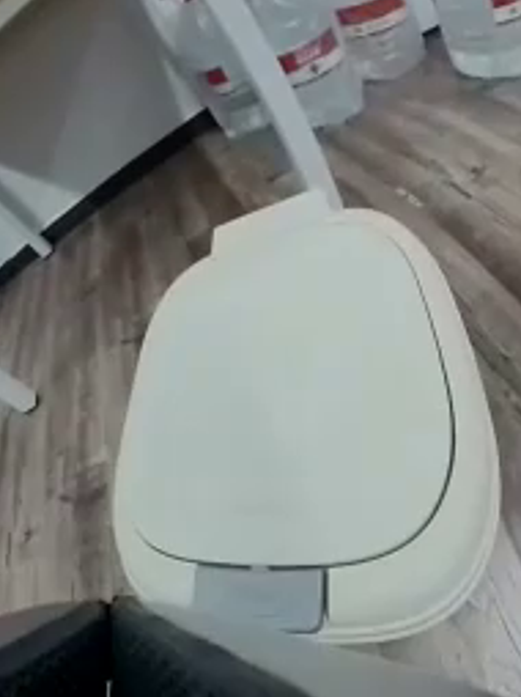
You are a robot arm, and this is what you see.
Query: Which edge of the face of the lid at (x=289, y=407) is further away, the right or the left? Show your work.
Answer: Normal (right, down, forward): [-0.36, -0.58, -0.73]
Result: left
